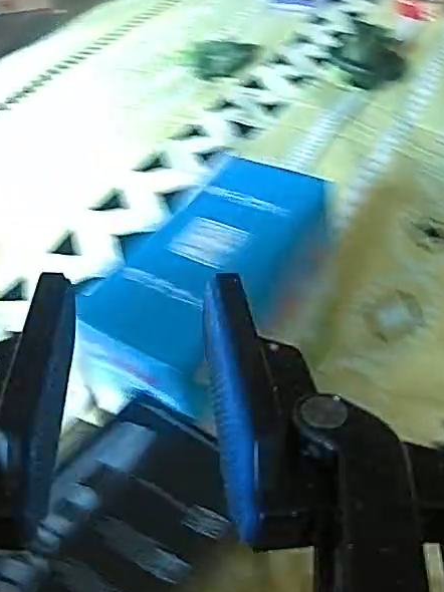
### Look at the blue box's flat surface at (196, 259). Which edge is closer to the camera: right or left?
right

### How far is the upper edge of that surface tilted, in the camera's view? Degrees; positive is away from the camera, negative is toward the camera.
47

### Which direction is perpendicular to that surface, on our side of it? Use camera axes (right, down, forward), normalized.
x=-0.09, y=-0.68, z=-0.73

